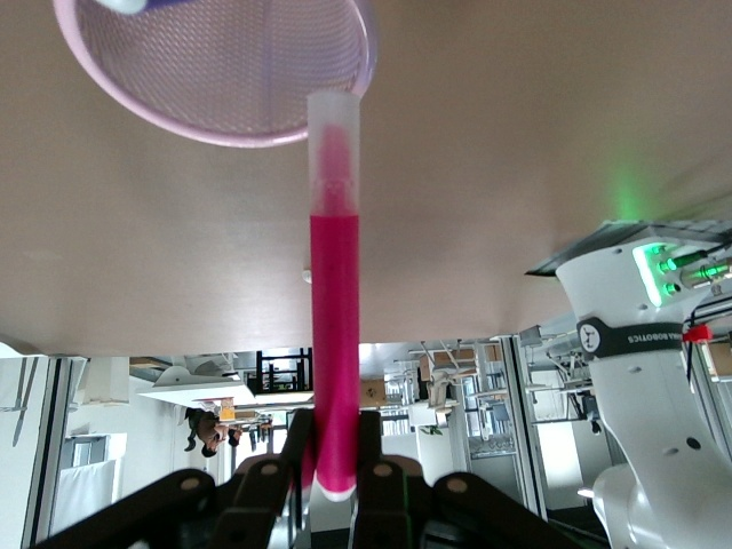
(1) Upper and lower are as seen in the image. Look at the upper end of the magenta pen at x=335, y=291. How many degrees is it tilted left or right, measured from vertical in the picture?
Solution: 0 degrees
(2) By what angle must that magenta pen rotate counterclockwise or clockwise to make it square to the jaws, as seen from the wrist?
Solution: turn it 2 degrees counterclockwise
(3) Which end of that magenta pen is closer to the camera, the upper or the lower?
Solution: the upper end
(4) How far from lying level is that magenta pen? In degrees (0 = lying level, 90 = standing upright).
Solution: 63 degrees
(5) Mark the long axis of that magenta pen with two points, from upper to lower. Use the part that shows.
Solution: x=336, y=89 and x=334, y=499
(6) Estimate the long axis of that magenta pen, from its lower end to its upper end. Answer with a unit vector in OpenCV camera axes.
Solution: [0.01, -0.99, -0.14]
